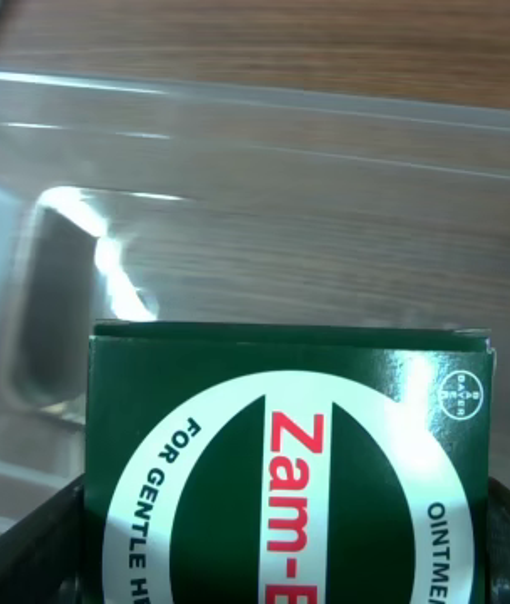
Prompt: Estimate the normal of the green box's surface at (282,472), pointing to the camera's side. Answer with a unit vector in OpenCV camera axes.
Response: x=-0.06, y=-0.05, z=-1.00

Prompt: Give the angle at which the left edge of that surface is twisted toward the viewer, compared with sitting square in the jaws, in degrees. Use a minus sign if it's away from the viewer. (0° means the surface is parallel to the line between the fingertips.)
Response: 1

